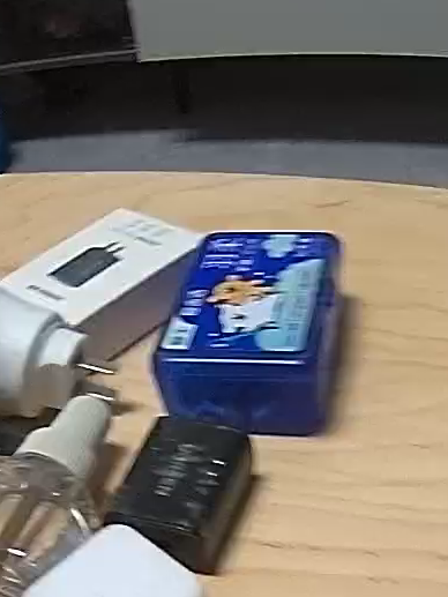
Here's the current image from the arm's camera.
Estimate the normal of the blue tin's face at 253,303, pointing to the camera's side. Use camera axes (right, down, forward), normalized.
[-0.13, -0.82, -0.56]
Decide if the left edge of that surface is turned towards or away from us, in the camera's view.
away
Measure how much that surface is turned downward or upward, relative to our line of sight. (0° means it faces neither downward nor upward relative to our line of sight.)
55° up
